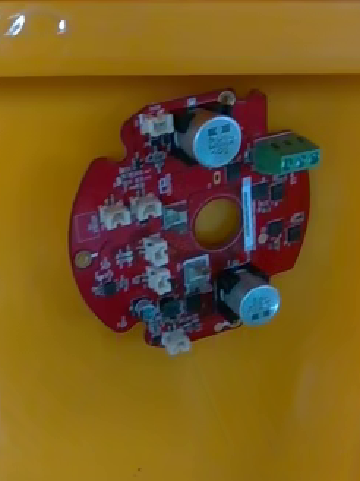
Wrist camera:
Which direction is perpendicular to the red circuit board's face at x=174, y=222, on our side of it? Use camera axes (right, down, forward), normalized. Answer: x=0.43, y=0.35, z=-0.83
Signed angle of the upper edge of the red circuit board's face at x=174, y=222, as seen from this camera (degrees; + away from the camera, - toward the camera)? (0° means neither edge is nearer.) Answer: -21
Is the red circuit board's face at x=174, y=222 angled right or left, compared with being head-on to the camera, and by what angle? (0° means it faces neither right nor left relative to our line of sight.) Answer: 27 degrees right
